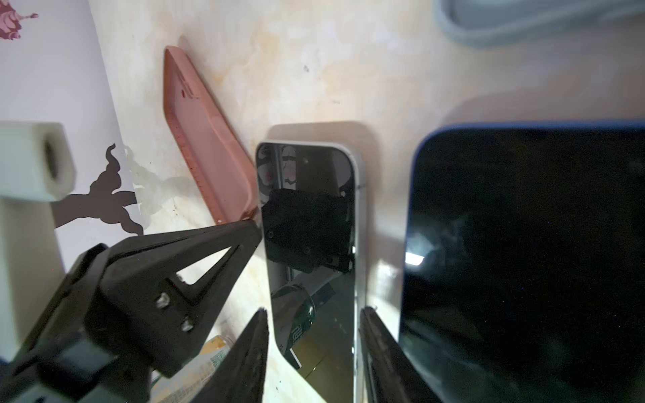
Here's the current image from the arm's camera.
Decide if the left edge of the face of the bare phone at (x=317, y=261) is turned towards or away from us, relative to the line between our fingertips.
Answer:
away
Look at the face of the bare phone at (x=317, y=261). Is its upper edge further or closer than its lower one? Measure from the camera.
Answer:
closer
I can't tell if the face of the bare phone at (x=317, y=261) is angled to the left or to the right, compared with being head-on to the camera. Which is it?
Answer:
left
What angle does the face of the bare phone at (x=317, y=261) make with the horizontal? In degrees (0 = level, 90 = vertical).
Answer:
4°
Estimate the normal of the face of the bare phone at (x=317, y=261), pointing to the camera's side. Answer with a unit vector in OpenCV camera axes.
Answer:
[-0.60, 0.24, -0.76]
